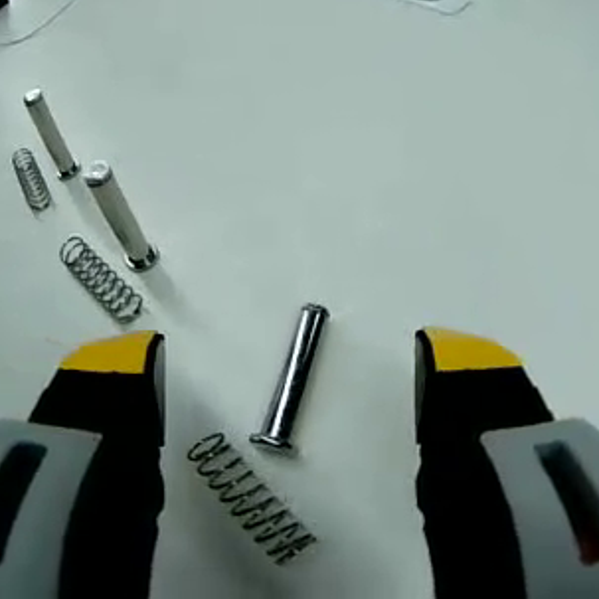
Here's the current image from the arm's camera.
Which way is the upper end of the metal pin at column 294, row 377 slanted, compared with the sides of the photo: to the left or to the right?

right

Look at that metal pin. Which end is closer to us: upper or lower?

lower

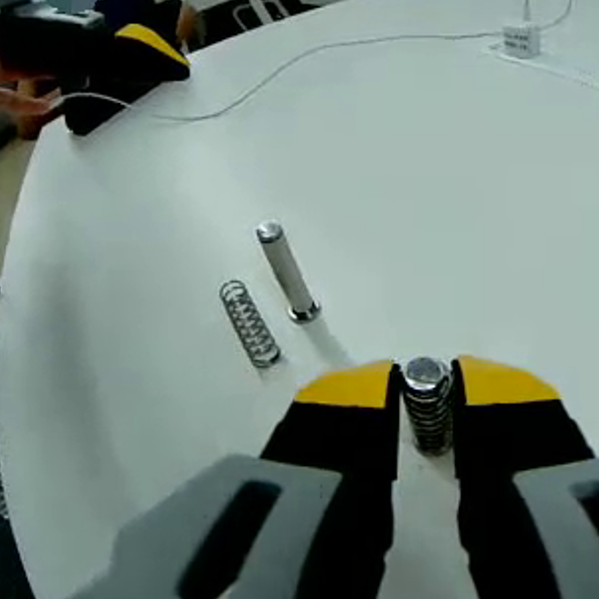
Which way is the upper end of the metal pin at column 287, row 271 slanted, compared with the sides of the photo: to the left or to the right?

left

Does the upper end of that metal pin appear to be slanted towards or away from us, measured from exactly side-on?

towards

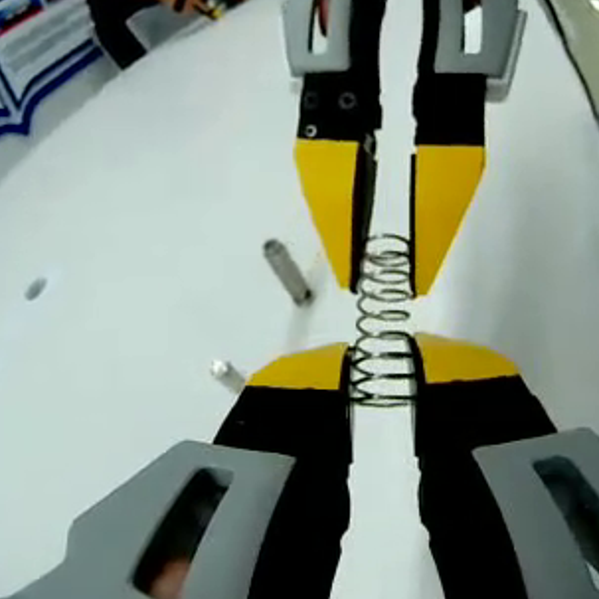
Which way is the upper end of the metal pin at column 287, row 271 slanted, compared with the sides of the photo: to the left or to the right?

left

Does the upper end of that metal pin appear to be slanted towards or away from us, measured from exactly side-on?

towards

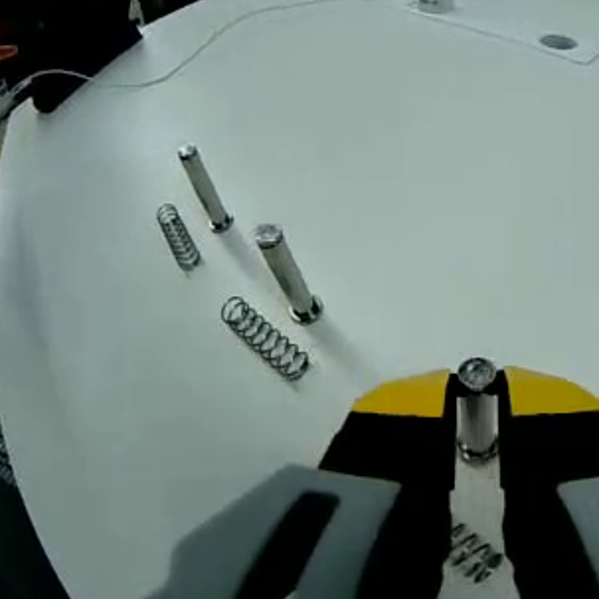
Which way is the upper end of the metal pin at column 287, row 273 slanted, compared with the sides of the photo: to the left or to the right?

left

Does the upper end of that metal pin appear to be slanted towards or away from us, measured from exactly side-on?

towards

